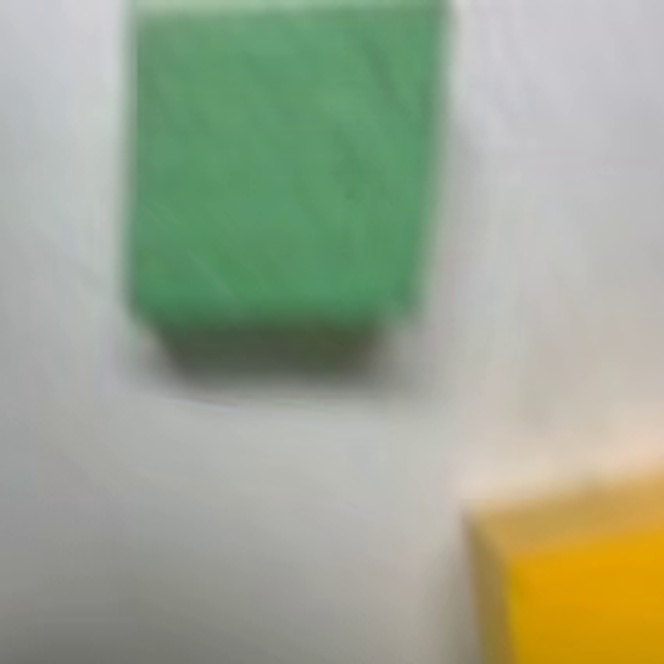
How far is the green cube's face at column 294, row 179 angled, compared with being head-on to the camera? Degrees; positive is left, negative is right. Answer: -3
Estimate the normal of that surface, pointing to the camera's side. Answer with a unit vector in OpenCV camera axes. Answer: [0.08, 0.09, -0.99]
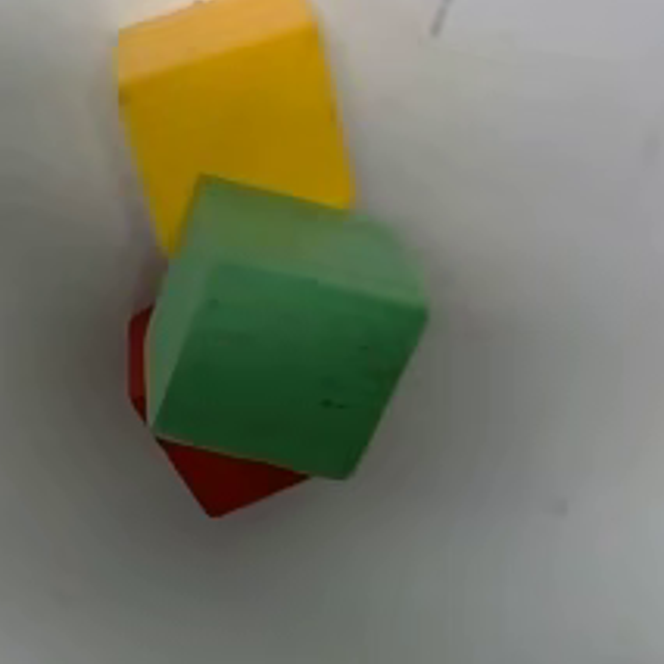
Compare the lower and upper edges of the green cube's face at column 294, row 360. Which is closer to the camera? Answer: upper
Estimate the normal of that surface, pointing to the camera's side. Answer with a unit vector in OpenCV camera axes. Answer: [0.11, 0.48, -0.87]
